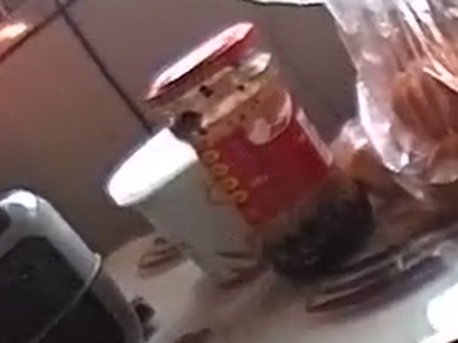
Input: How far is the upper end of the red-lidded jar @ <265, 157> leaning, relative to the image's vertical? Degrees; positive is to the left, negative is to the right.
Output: 32
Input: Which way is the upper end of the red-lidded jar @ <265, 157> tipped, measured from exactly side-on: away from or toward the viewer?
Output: toward the viewer
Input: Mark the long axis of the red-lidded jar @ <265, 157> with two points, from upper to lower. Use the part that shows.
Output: <197, 46> and <335, 269>
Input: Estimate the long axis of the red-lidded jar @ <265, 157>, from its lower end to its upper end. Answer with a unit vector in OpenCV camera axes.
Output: [-0.53, -0.81, -0.24]
